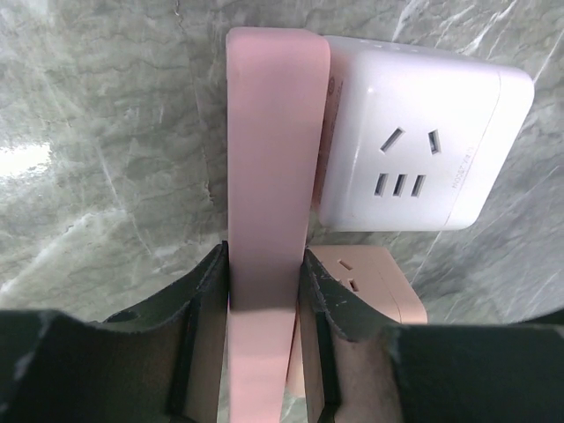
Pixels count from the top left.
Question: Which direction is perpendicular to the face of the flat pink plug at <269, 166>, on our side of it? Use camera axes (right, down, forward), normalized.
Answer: (0.11, 0.47, -0.87)

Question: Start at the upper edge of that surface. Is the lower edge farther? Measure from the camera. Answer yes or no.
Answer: Yes.

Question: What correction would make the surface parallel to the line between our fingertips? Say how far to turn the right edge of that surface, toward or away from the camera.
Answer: Turn it 7 deg toward the camera.

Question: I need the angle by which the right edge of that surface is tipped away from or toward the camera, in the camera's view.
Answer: 5 deg away.

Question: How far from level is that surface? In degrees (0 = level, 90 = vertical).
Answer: 17 deg.

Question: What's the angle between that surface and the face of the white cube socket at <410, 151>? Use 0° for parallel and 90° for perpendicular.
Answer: 3 deg.

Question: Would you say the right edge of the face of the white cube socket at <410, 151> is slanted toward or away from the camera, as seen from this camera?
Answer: Away.

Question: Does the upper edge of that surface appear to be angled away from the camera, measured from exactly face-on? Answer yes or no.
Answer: No.

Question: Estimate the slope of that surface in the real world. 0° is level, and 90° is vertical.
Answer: 14 deg.

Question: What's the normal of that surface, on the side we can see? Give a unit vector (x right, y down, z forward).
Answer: (0.16, 0.48, -0.86)

